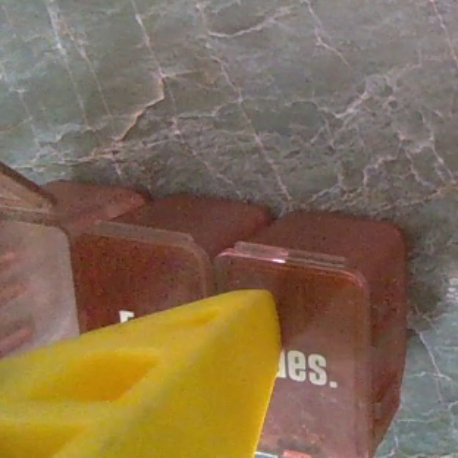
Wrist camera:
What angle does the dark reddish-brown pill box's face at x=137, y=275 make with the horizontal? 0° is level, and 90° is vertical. 2 degrees
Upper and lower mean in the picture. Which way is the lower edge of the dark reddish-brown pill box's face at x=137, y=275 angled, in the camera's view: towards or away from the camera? Away from the camera
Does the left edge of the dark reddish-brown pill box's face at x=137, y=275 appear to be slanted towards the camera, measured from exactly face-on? No
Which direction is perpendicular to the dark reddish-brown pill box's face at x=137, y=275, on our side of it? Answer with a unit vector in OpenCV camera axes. (-0.58, 0.34, -0.74)
